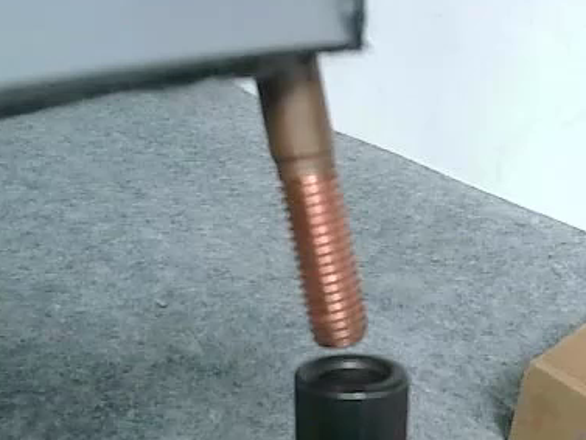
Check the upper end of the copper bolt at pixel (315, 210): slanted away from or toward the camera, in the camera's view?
Toward
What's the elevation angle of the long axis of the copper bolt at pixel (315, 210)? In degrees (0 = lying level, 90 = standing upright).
69°
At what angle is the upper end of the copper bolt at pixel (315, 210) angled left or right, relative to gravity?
12° left
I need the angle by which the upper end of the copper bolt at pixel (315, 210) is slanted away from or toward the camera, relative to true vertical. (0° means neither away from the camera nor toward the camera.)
18° away
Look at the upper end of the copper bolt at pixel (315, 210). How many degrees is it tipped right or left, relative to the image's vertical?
11° left
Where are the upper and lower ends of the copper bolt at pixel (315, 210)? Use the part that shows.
(286, 61) and (342, 346)
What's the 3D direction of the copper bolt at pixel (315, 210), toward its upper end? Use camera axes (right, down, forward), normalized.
(-0.19, -0.97, -0.14)
